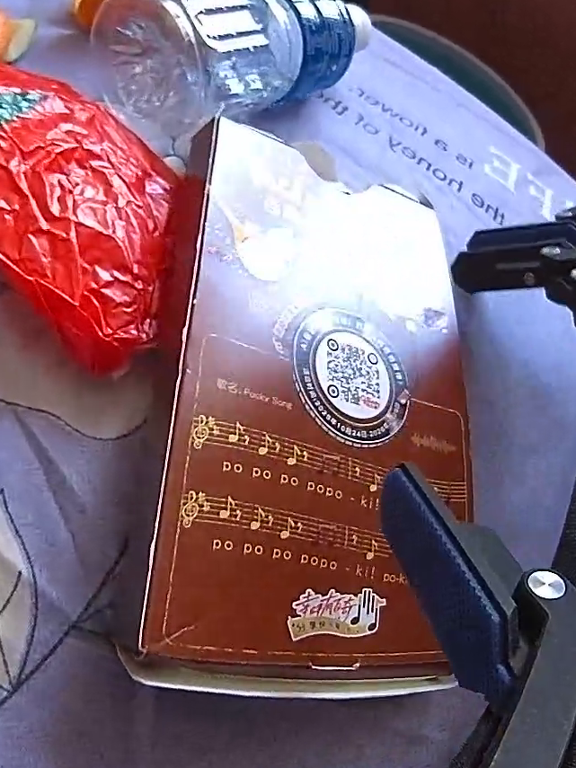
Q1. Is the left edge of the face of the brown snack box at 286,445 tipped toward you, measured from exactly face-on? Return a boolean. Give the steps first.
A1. Normal (right, down, forward): x=0.52, y=-0.36, z=-0.78
Result: True

